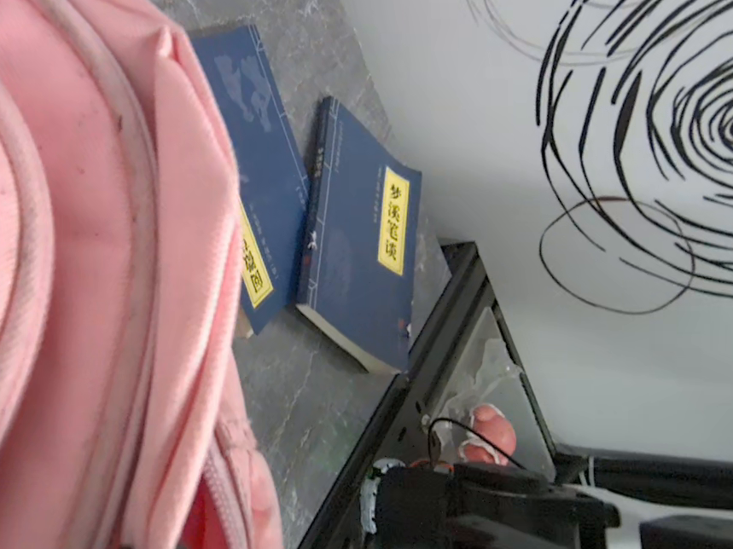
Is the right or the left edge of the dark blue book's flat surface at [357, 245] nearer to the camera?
the left edge
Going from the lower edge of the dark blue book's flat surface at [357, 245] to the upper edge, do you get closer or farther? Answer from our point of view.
farther
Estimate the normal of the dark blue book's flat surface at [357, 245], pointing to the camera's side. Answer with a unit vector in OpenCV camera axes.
[0.84, -0.18, -0.51]
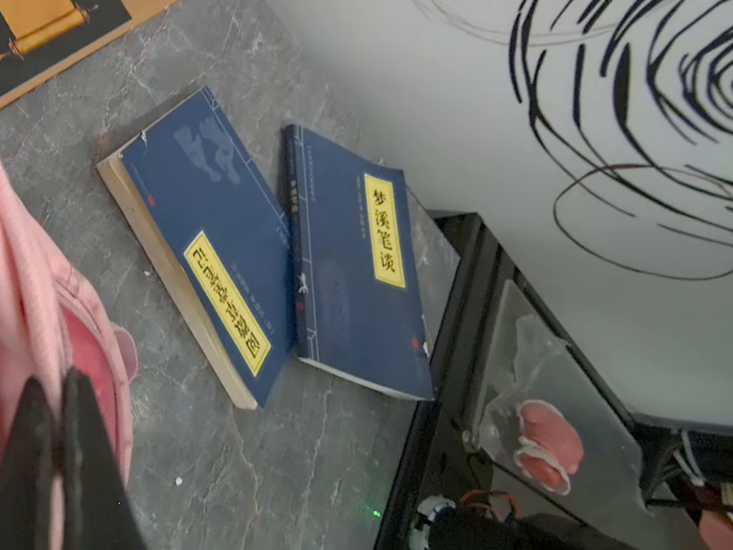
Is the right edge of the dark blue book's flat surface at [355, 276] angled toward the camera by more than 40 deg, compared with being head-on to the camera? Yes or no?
no
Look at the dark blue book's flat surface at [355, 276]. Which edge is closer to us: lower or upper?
the lower edge
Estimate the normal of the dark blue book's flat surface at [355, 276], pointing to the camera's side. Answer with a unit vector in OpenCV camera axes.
[0.80, -0.20, -0.57]
